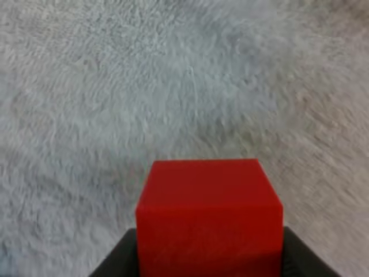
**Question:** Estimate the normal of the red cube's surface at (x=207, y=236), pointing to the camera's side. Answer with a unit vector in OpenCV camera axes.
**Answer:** (-0.01, 0.18, -0.98)

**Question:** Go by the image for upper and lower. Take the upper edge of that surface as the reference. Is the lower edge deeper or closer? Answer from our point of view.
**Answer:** deeper

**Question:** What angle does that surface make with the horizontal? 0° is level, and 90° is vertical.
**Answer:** 9 degrees

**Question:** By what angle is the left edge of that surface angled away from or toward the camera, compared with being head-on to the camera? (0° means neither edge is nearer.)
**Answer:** 4 degrees toward

